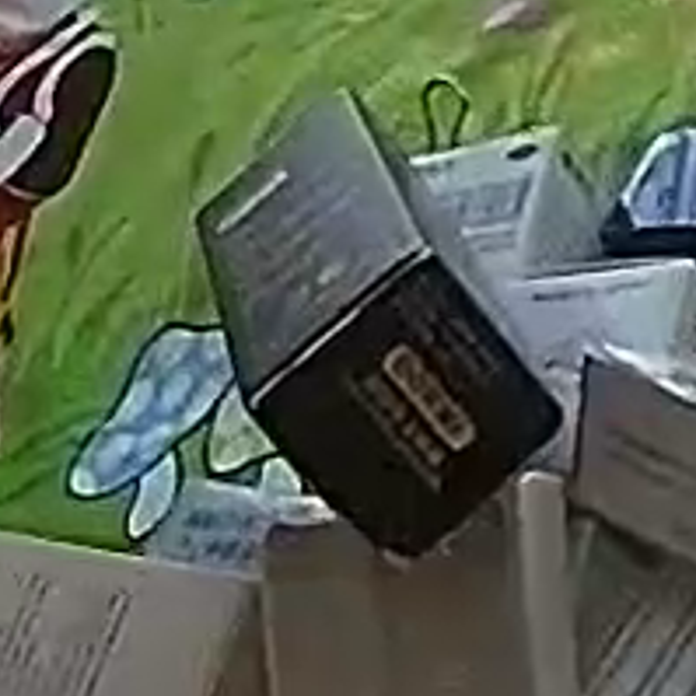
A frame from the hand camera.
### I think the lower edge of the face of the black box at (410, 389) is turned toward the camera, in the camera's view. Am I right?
no

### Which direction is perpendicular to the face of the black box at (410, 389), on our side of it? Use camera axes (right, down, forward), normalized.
(0.03, 0.32, -0.95)

